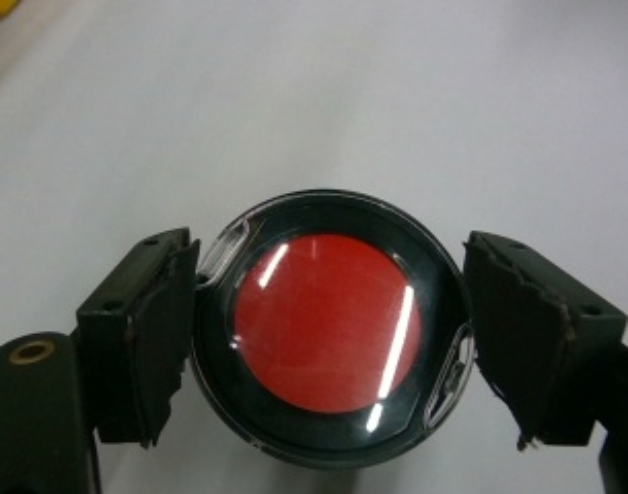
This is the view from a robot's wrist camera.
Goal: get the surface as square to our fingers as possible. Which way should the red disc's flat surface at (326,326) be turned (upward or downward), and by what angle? Turn it down by 44°
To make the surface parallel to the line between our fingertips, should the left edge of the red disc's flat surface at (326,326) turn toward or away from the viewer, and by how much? Turn it away from the viewer by 2°
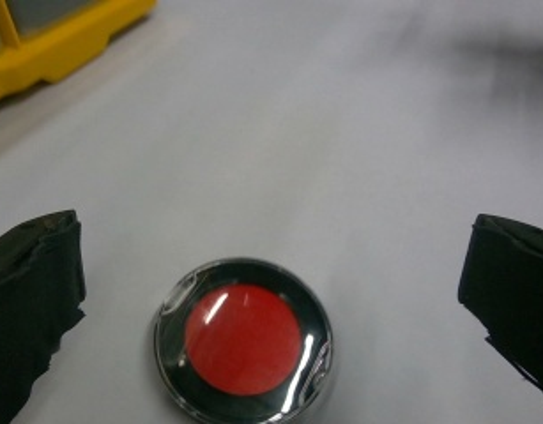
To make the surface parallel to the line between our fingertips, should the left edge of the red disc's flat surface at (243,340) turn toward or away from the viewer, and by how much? Turn it away from the viewer by 5°
